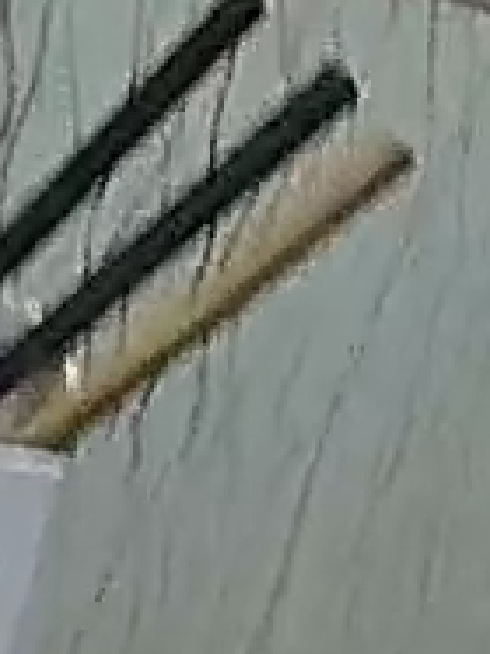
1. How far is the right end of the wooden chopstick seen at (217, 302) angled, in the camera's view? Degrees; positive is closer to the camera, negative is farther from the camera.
6
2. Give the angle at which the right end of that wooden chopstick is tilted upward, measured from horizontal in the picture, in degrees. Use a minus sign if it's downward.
38
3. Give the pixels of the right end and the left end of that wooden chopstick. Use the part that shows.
(409, 150) and (22, 454)
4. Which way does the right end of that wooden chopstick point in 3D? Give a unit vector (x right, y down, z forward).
x=0.79, y=-0.60, z=-0.09
